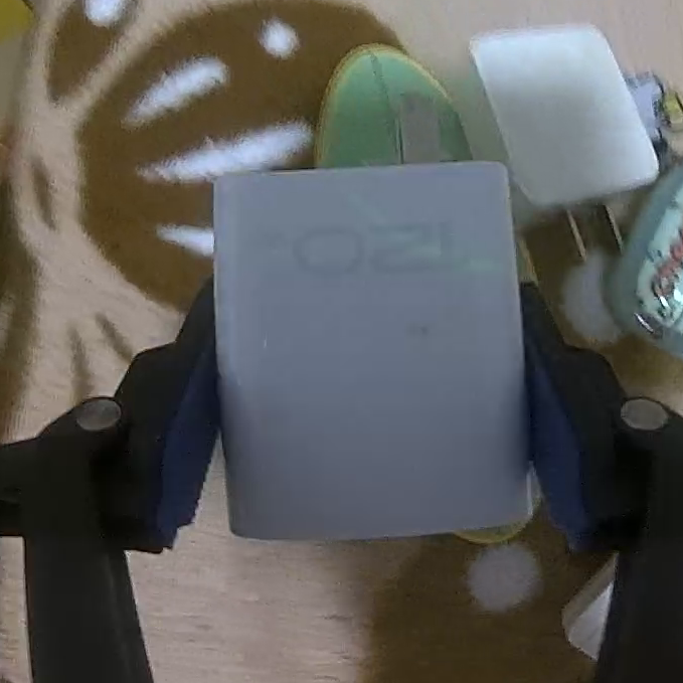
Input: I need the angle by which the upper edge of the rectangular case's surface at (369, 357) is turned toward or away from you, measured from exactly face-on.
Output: Toward by 5 degrees.
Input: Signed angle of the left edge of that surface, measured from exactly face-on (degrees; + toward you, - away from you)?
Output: -1
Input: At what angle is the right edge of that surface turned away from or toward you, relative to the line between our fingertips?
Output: Toward by 1 degree.
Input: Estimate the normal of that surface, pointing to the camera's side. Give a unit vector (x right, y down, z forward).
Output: (-0.06, 0.06, -1.00)
